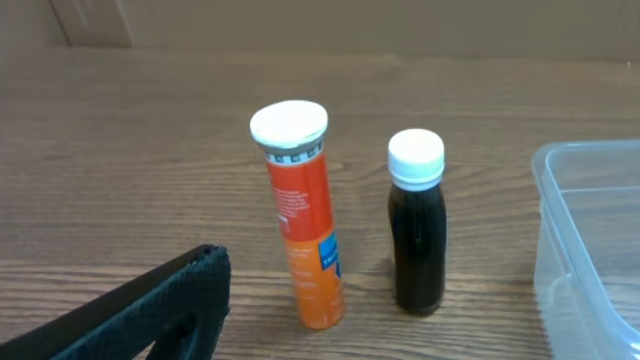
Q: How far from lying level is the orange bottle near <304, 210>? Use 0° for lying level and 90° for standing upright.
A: 89°
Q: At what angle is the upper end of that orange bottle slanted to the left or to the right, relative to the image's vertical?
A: To the left by 11°
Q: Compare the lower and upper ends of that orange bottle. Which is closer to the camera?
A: The upper end
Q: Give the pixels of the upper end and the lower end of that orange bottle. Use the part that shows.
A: <283, 101> and <327, 326>
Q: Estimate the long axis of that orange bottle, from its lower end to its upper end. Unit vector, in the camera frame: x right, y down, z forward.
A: (-0.14, -0.77, -0.62)
